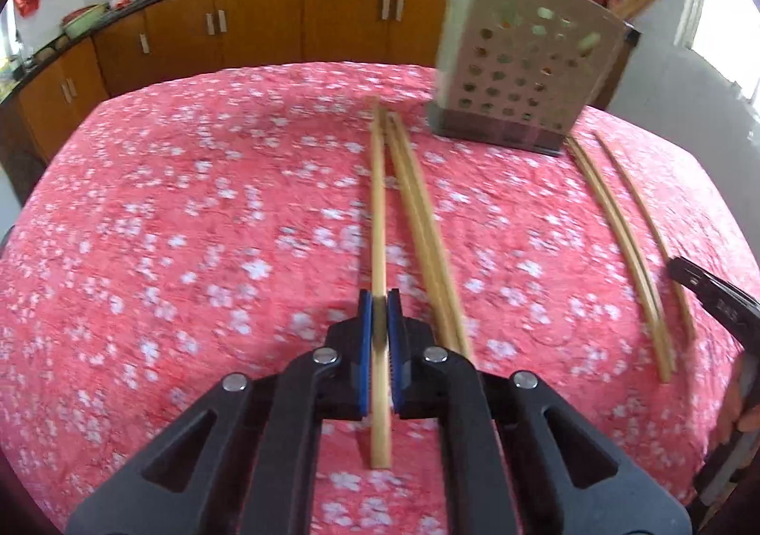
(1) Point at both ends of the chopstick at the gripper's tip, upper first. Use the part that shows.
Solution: (x=376, y=99) and (x=381, y=468)
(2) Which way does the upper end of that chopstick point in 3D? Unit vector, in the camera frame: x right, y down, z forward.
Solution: (-0.01, -0.87, 0.50)
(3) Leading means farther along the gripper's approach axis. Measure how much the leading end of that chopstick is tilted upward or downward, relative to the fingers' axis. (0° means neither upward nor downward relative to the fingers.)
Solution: 37° up
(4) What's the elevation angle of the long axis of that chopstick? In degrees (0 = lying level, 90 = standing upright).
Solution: 1°
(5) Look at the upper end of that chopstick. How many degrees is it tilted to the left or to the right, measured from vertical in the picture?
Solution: 1° left
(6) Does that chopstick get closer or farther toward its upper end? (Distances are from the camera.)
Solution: farther
